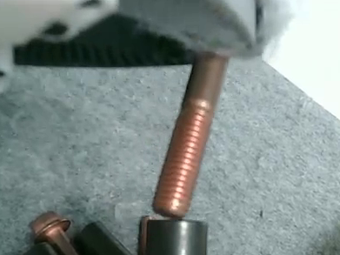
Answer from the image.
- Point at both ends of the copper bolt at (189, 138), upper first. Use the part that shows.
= (214, 54) and (167, 216)
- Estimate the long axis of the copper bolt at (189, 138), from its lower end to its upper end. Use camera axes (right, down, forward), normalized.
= (0.28, -0.94, 0.21)
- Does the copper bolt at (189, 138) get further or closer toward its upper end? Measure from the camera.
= Further.
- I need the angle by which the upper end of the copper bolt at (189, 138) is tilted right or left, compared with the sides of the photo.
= 16° right.
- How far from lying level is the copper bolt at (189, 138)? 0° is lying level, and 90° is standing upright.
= 41°.
